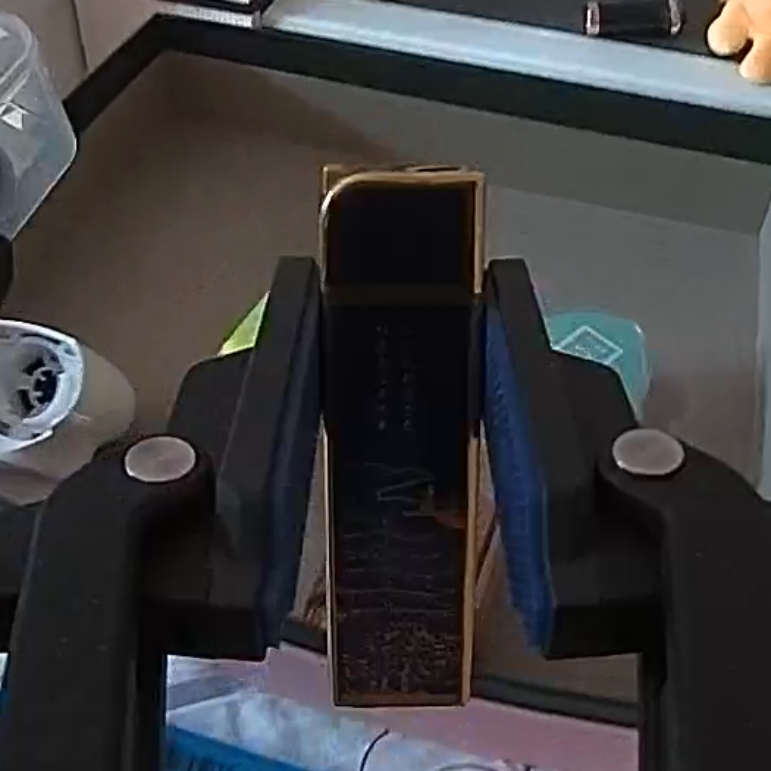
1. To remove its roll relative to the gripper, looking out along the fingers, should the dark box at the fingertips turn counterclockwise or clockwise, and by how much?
Turn it 2 deg counterclockwise.
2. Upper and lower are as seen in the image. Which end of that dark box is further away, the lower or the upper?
The lower end.
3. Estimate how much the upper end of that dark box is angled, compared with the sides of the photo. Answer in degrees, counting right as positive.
3
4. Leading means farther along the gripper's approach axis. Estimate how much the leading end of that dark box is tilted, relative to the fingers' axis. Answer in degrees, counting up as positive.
74
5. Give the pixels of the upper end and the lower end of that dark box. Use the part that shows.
411,169 and 386,708
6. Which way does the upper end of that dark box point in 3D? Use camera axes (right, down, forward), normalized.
x=0.04, y=-0.95, z=-0.32
